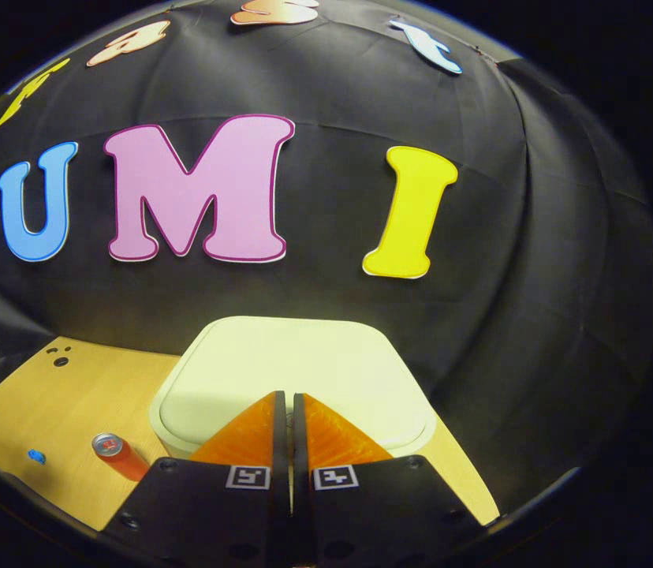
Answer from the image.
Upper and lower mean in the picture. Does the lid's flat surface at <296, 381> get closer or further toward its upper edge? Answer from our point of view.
Further

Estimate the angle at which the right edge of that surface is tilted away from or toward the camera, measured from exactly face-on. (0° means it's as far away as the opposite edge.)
7 degrees away

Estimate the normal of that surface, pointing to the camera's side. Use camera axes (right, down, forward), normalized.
x=0.11, y=-0.95, z=-0.29

